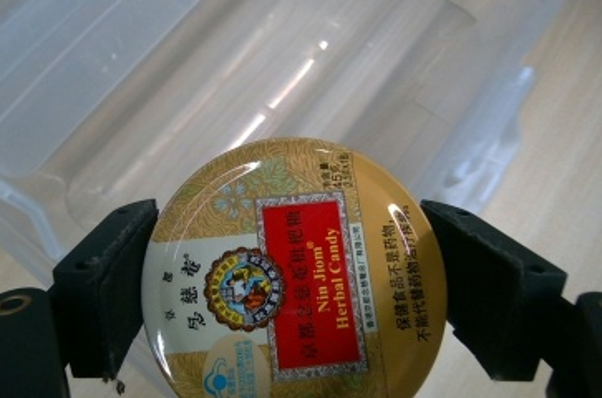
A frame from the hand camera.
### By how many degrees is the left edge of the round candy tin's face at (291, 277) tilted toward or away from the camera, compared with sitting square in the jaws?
0 degrees

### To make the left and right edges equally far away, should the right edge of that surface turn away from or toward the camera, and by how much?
turn it 5 degrees toward the camera

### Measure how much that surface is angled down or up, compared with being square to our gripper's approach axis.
26 degrees up

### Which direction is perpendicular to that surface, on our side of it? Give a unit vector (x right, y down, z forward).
[0.12, -0.15, -0.98]

